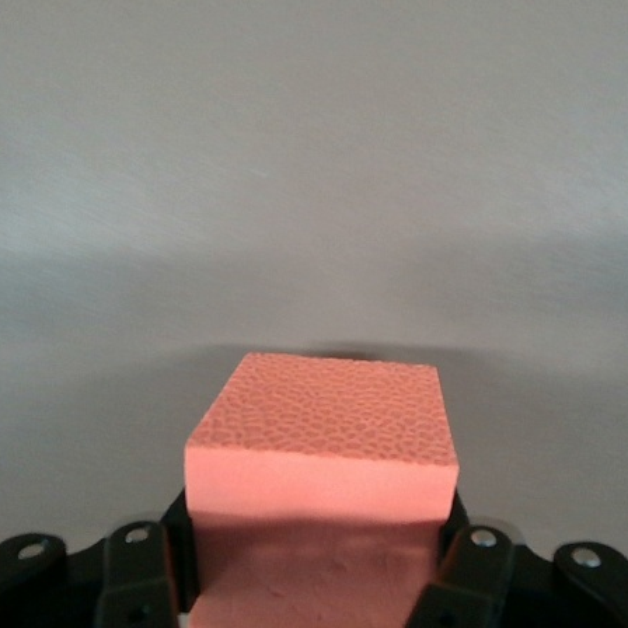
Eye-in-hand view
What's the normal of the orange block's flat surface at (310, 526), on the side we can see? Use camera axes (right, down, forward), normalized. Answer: [-0.12, 0.28, -0.95]
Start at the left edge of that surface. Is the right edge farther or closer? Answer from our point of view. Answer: Closer
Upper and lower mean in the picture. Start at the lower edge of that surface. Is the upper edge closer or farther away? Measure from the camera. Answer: Closer
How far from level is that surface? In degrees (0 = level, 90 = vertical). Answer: 9 deg
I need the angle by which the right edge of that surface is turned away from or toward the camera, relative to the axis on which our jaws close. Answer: Toward by 2 deg
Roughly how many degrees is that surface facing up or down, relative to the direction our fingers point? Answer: Down by 9 deg
